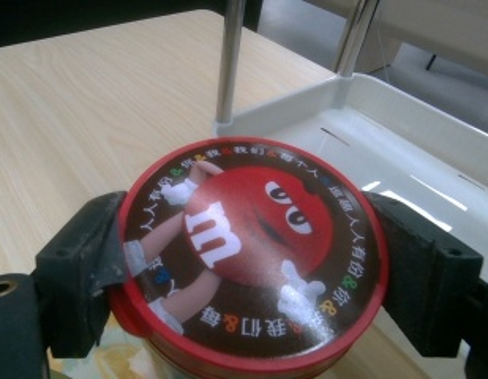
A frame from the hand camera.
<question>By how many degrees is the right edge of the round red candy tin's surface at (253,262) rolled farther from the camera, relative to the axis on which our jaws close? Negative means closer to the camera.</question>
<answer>3</answer>
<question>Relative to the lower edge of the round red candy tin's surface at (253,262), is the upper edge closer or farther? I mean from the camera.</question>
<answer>Farther</answer>
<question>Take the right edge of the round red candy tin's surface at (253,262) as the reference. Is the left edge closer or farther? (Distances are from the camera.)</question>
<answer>Closer</answer>
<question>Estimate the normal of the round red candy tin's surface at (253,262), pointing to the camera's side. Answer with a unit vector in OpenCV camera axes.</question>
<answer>[0.14, -0.60, -0.79]</answer>
